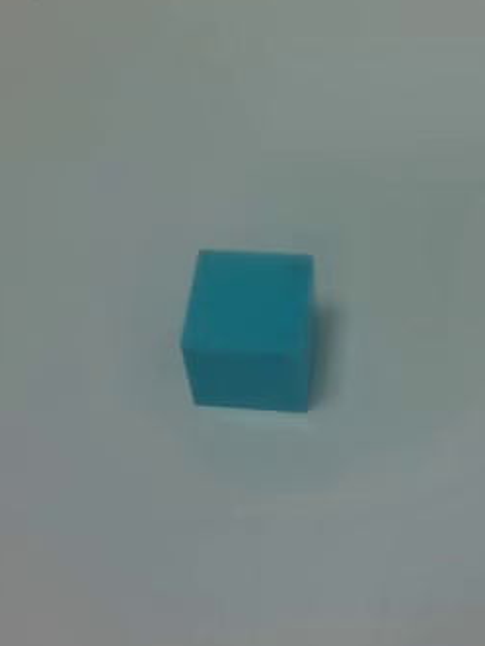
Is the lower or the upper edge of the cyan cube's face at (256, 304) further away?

The upper edge

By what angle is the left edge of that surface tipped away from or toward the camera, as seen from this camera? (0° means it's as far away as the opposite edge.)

Away from the camera by 5 degrees

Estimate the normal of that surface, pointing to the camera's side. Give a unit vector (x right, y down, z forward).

(-0.08, -0.54, -0.84)

